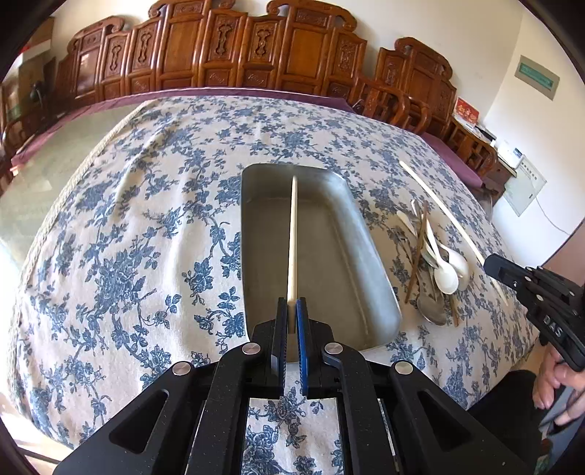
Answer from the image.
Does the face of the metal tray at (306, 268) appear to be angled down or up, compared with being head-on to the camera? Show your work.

Normal (right, down, forward): (0.21, -0.61, -0.77)
Result: up

